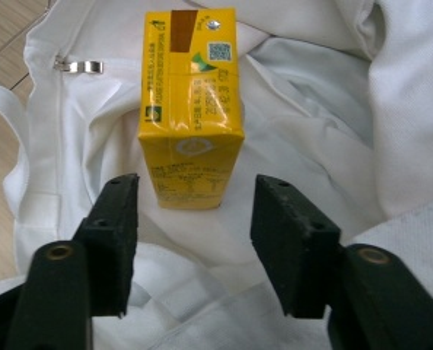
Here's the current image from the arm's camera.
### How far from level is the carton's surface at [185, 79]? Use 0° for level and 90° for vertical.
2 deg

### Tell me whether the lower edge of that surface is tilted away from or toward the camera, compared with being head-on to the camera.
Toward the camera

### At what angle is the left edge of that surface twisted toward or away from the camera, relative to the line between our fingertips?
Away from the camera by 4 deg

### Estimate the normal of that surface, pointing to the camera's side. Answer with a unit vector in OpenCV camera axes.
[0.09, -0.33, -0.94]

